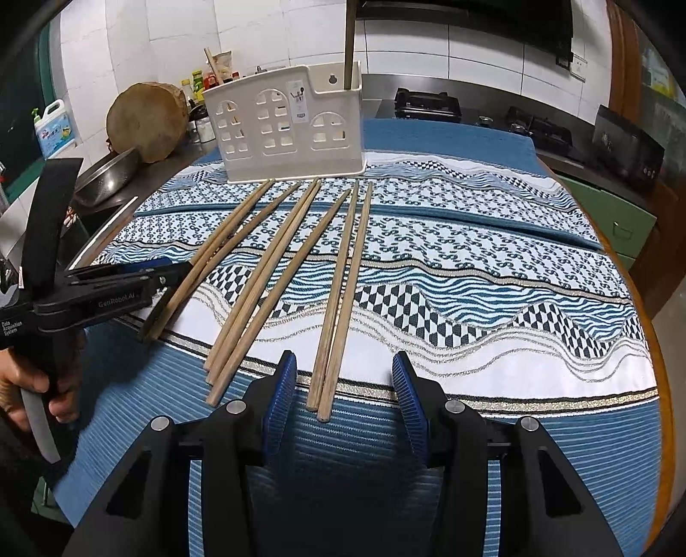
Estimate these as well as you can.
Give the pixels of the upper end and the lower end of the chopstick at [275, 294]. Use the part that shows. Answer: [349, 189] and [210, 404]
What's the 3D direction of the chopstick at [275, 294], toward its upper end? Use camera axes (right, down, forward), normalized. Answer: [0.36, -0.71, 0.60]
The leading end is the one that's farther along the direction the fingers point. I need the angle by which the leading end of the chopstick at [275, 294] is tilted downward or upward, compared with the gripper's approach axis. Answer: 38° up.
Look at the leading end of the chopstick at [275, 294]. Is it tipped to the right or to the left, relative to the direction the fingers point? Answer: Right.
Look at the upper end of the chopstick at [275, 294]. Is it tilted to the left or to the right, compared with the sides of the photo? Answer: Right.
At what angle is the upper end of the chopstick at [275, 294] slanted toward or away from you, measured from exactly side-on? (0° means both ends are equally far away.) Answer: 35° away.
